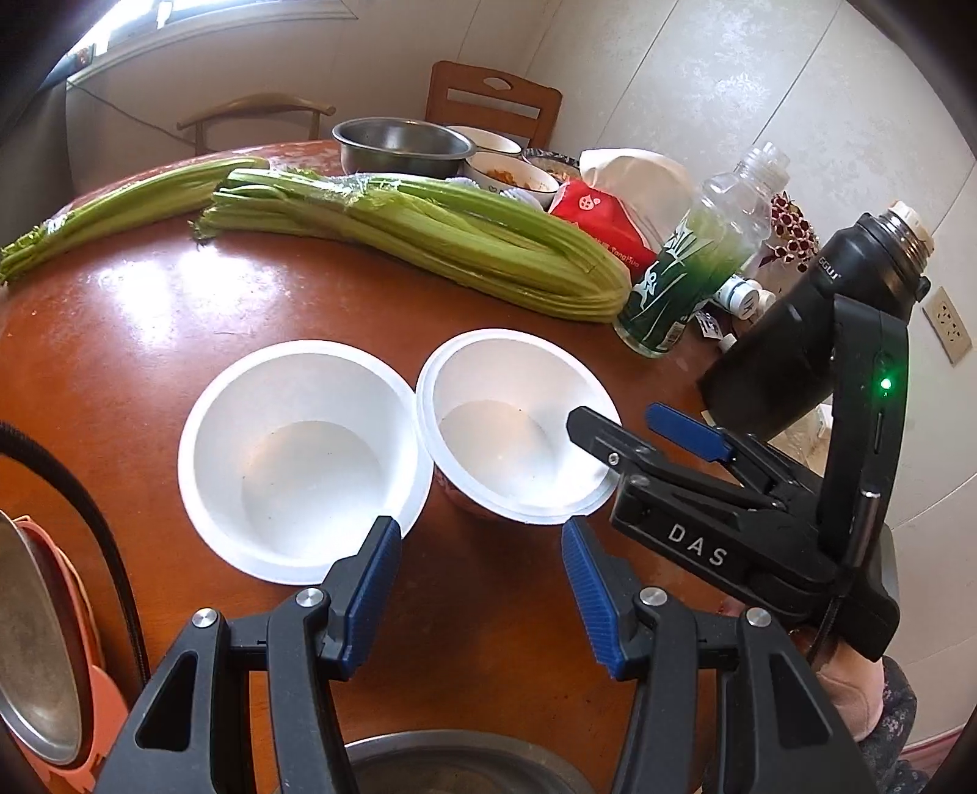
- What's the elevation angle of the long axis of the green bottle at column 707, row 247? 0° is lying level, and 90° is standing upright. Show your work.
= Ends: upper column 775, row 146; lower column 631, row 347
Axis, lower to upper (right, down, forward): x=0.34, y=-0.62, z=-0.70
Up: x=0.31, y=-0.56, z=-0.77
Result: 85°
